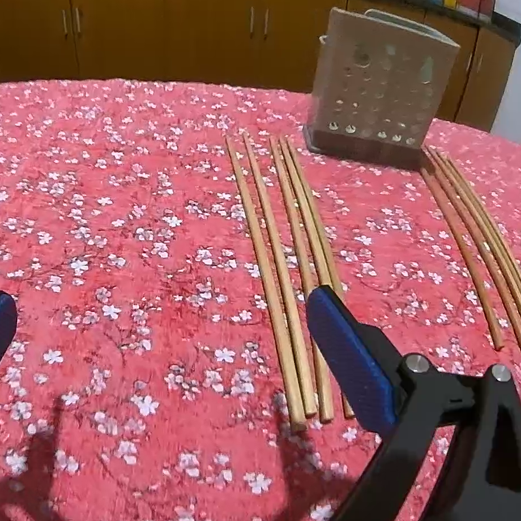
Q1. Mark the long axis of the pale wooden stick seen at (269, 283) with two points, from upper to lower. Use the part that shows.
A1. (226, 137) and (300, 429)

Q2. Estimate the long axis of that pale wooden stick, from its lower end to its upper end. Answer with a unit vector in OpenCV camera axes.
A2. [-0.21, -0.77, 0.61]

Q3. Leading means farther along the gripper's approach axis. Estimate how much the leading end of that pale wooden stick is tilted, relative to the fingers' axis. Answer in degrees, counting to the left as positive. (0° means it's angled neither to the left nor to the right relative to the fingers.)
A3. 0

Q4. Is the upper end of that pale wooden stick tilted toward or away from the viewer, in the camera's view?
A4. Away from the viewer.

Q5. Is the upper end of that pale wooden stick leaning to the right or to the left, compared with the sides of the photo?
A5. To the left.

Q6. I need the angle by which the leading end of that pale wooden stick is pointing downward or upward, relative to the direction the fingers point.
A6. 23° upward.

